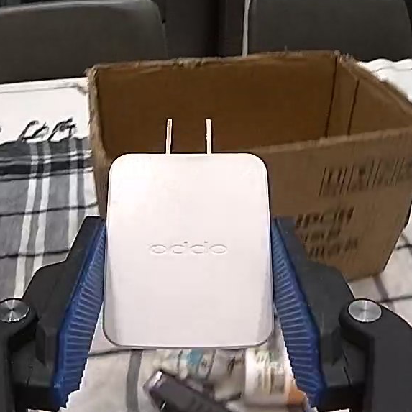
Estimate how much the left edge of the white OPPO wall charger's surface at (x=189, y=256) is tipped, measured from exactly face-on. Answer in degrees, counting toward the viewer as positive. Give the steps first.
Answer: Normal (right, down, forward): x=0.05, y=-0.26, z=-0.97
Result: 1
